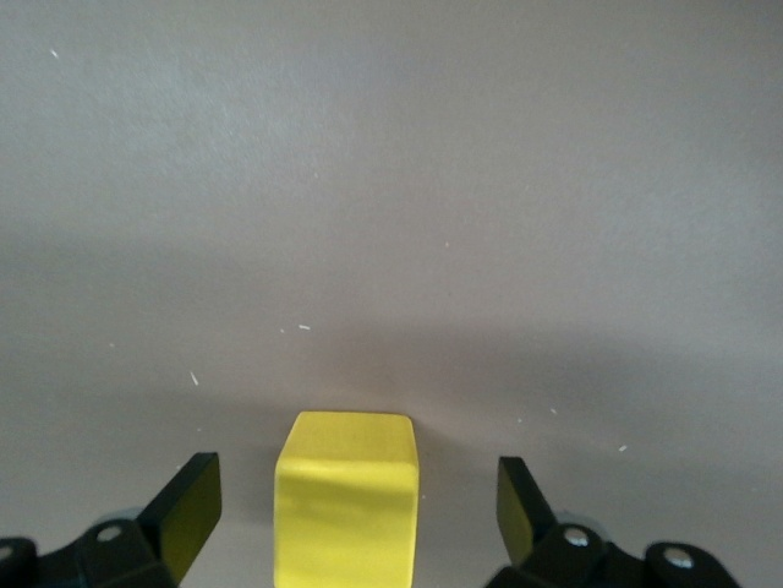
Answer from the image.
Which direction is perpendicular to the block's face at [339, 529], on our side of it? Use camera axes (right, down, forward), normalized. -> [0.01, 0.10, -0.99]
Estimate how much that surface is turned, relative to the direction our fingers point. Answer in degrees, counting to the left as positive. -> 0
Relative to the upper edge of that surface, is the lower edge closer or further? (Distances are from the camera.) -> further
